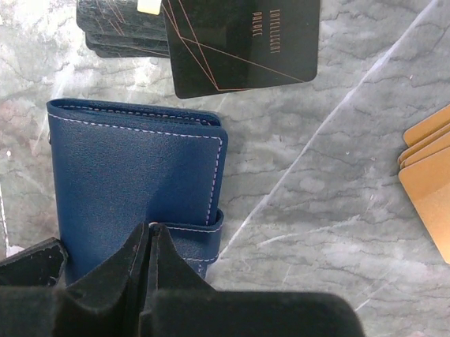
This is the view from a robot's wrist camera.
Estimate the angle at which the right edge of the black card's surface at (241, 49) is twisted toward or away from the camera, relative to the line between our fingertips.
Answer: 4° toward
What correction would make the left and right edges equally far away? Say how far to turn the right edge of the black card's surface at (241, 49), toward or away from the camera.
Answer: turn it 7° toward the camera
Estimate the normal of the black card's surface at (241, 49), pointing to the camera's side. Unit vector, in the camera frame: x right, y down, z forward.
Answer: (0.08, 0.40, -0.91)
